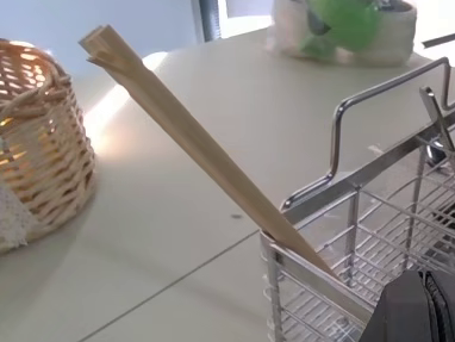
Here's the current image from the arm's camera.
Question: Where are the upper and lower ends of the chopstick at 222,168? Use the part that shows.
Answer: 91,31 and 329,279

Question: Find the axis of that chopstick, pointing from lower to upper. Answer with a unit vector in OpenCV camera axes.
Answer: x=-0.65, y=-0.70, z=-0.30

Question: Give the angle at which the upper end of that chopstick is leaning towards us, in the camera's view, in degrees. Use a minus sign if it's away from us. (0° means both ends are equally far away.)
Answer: 19

